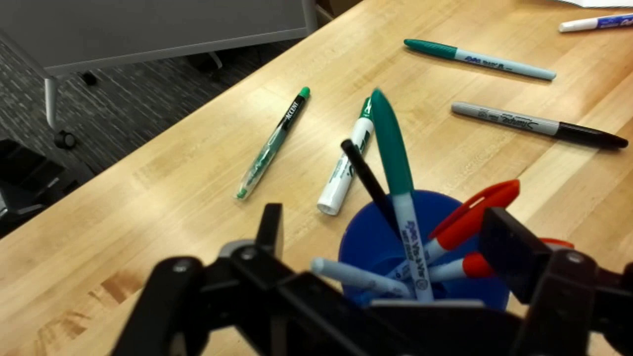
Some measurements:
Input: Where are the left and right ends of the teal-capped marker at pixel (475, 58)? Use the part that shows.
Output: (403, 41) and (555, 76)
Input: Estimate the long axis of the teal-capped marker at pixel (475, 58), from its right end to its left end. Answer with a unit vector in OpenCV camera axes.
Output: (-0.89, -0.33, 0.30)
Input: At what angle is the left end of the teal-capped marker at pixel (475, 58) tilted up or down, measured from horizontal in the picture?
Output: Up by 13°
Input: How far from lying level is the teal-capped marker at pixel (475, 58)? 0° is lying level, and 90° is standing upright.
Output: 1°
